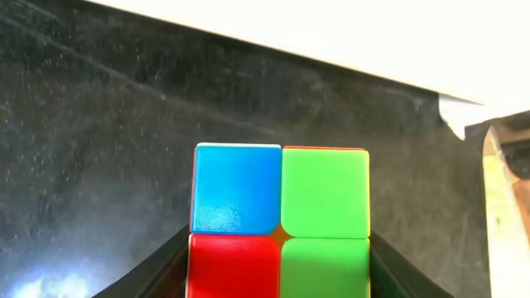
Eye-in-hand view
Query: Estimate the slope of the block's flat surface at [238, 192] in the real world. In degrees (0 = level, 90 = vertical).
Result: 15 degrees
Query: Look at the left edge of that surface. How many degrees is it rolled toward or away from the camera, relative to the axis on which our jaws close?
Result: 1 degree toward
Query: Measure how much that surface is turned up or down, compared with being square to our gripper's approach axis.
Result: 41 degrees up
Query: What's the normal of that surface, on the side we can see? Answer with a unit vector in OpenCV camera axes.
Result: x=-0.03, y=-0.20, z=-0.98
